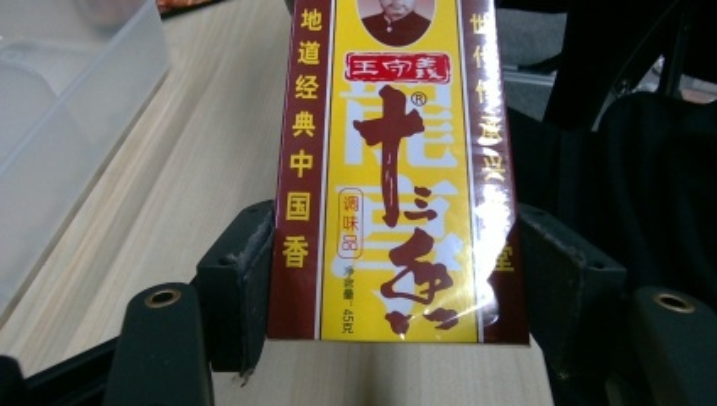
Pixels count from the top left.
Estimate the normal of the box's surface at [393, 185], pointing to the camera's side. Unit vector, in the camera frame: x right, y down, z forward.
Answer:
x=0.00, y=-0.31, z=-0.95
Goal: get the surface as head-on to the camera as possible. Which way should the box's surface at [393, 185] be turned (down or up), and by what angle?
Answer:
Turn it 21° down.
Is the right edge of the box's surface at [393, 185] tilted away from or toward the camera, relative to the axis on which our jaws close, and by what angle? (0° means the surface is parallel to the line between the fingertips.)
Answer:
0°.
